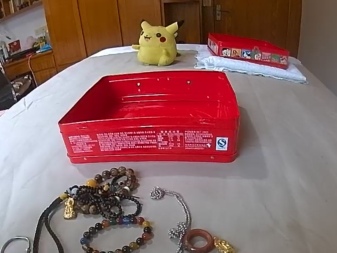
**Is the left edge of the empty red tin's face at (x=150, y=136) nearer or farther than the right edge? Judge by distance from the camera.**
Farther.

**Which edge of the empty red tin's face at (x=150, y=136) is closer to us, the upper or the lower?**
The upper edge.

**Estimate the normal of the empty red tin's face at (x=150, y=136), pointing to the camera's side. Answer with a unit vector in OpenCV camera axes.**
[-0.09, 0.44, -0.89]

